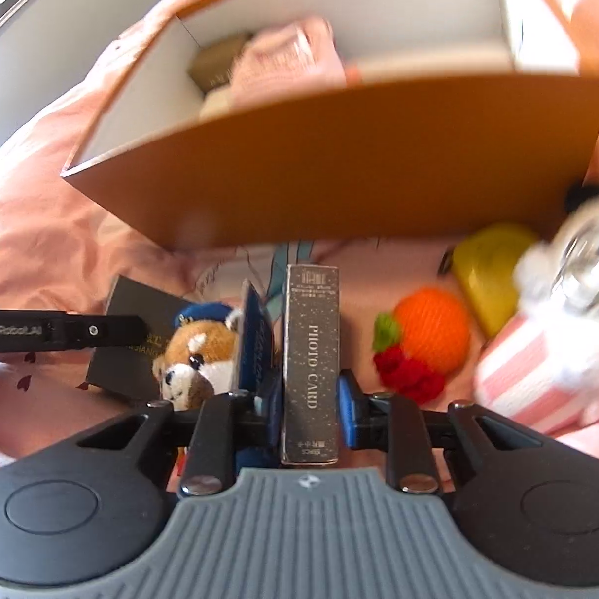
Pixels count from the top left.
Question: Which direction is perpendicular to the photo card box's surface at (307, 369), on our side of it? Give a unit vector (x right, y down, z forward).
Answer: [0.07, -0.38, -0.92]

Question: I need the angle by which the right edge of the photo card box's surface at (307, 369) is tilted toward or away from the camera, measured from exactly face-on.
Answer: Away by 5 deg

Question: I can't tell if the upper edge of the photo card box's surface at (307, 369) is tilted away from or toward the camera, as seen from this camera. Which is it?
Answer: Away

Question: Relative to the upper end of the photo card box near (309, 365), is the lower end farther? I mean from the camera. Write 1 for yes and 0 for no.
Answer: 0

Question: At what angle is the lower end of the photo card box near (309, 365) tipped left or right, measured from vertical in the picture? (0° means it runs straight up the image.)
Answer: 0 deg

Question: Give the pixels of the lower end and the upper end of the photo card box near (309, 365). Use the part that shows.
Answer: (309, 467) and (310, 264)

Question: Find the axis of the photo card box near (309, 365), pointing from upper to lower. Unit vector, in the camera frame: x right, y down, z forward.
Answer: [-0.02, 0.92, -0.39]

